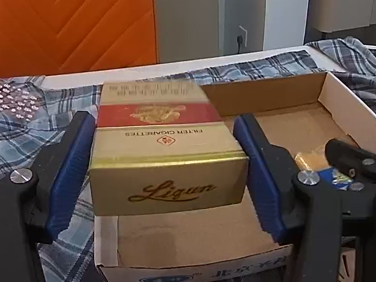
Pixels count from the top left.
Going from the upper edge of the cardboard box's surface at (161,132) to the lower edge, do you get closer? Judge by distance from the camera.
yes
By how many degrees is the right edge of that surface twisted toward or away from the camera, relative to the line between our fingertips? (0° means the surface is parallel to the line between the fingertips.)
0 deg
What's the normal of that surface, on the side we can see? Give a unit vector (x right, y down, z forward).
x=0.05, y=-0.83, z=-0.55
